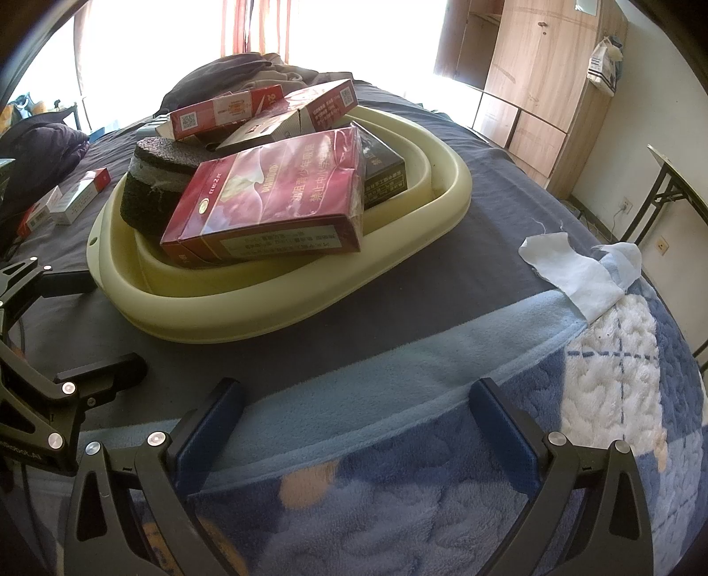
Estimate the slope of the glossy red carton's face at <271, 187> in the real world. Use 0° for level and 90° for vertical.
16°
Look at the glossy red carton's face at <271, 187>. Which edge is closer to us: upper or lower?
the lower edge
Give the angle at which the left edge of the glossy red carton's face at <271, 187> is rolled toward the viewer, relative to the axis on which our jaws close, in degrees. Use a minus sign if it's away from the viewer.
-8
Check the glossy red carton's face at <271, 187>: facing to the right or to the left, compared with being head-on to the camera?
to the left
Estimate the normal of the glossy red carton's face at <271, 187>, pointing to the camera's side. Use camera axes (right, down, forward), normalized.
[-0.15, -0.47, -0.87]
